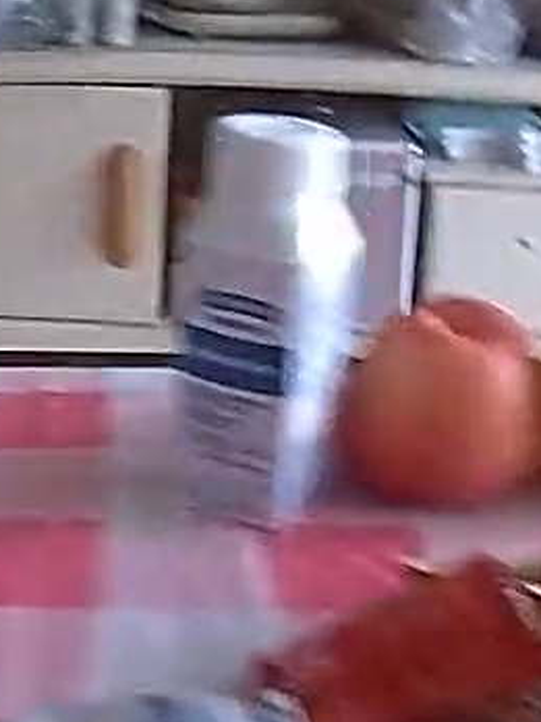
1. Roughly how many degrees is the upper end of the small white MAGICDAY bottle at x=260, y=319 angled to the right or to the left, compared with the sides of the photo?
6° to the right.
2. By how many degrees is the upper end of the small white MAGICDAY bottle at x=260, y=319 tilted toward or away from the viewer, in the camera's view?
17° toward the viewer.
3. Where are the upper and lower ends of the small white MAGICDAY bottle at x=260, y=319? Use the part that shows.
x=280, y=116 and x=237, y=522
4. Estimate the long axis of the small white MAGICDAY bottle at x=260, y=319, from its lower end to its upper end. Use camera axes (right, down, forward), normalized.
(0.11, -0.94, -0.32)
